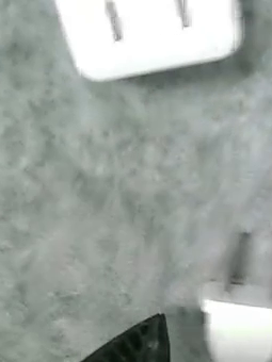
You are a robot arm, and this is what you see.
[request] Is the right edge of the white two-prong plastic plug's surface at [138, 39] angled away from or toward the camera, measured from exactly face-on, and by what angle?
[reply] 4° toward
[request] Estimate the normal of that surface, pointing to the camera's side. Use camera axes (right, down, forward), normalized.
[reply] x=-0.08, y=0.32, z=-0.94
